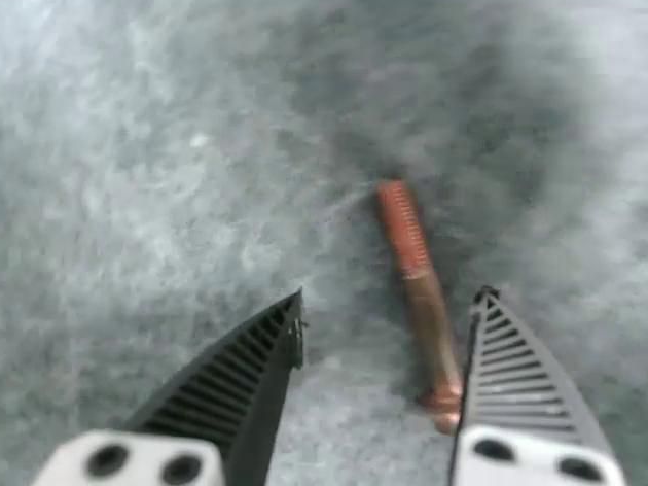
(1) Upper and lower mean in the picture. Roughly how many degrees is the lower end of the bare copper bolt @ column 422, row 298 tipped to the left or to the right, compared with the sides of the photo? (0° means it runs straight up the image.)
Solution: 15 deg right
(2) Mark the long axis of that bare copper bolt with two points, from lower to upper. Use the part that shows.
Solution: column 457, row 431 and column 391, row 178
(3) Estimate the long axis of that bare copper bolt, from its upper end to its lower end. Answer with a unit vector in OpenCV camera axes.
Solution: (0.25, 0.97, 0.01)
